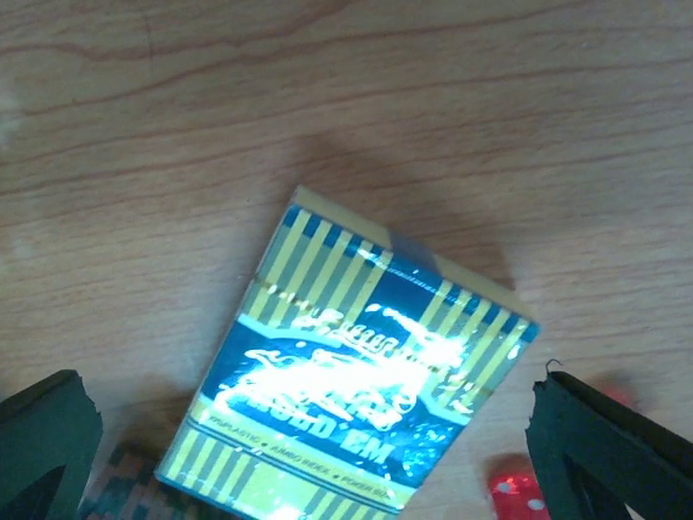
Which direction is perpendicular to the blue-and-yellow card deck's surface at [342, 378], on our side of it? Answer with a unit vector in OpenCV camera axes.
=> (0.00, 0.37, -0.93)
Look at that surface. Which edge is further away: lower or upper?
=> lower
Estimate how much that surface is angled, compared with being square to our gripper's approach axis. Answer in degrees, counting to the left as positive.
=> 4
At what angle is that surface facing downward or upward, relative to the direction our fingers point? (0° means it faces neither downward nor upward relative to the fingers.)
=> up by 8 degrees
